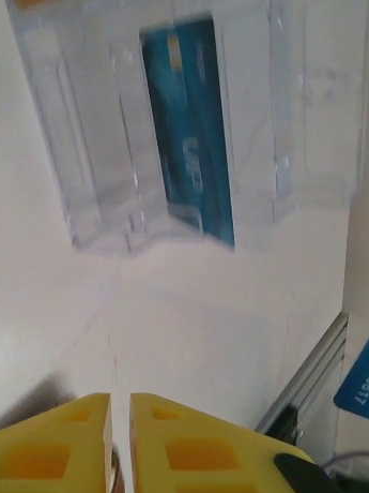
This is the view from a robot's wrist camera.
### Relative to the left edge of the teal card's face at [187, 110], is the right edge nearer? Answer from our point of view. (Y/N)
Y

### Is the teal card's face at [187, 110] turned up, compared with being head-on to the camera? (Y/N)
N

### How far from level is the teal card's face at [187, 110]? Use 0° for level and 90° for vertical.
89 degrees

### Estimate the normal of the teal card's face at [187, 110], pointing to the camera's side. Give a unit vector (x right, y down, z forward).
[-0.53, 0.47, -0.71]

